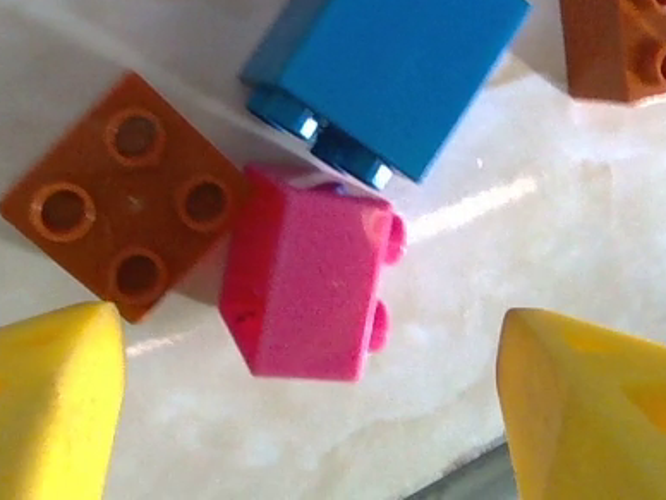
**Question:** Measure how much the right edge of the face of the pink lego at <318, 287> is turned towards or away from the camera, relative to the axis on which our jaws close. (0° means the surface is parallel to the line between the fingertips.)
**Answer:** 13° away.

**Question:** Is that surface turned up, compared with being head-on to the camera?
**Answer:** Nope.

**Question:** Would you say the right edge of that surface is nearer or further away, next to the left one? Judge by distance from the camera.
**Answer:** Further away.

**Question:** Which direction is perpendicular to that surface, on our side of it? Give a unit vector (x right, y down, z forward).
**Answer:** (0.26, 0.26, -0.93)

